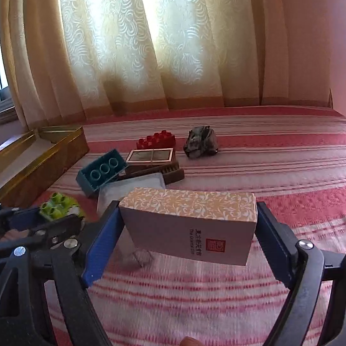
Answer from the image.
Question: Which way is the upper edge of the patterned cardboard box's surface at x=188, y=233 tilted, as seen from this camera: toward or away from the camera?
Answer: Toward the camera.

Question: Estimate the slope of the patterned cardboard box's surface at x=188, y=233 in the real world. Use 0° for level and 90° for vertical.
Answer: 83 degrees.

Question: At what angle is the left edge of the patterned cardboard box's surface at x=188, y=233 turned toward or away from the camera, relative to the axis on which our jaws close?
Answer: Away from the camera by 14 degrees.

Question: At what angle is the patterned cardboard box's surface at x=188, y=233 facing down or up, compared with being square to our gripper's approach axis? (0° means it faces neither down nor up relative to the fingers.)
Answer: Down by 8 degrees.

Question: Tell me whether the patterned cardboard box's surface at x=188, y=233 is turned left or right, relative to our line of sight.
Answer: Left.

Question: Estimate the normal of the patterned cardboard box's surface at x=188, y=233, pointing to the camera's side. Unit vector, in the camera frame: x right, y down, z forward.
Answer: [-0.30, 0.47, -0.83]

